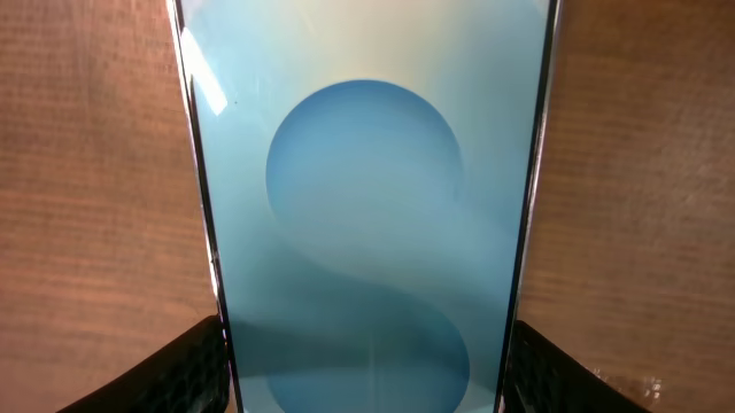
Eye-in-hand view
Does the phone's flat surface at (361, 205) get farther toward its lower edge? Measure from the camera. Yes.
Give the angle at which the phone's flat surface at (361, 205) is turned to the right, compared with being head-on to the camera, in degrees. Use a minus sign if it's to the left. -2
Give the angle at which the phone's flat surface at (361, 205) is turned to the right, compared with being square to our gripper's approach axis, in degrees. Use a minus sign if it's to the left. -1
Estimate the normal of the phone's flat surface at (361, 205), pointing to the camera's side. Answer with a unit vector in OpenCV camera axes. (-0.02, 0.26, -0.96)
